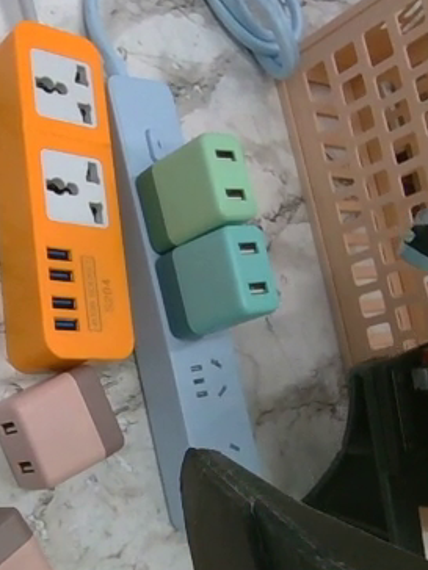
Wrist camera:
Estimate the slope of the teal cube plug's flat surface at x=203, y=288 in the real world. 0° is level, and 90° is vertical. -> 89°
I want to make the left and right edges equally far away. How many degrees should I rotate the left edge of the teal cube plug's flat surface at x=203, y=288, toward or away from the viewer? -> turn it 42° toward the viewer
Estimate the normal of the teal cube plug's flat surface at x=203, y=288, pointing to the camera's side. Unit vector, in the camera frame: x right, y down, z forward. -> x=-0.66, y=0.04, z=-0.75
